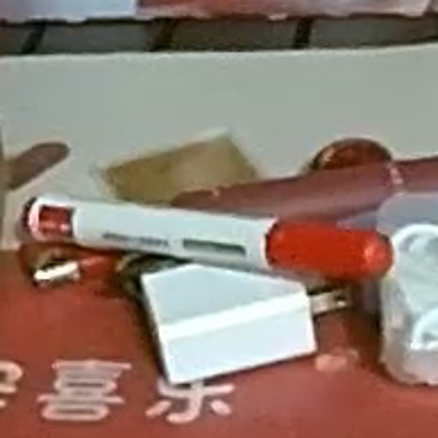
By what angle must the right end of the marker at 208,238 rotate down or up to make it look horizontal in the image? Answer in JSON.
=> {"turn": "up", "degrees": 6}
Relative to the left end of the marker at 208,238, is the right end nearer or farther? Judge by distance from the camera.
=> nearer
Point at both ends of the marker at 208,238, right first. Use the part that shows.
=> 391,257 and 25,217
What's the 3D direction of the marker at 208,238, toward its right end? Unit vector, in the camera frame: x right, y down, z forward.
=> x=0.79, y=0.08, z=-0.60
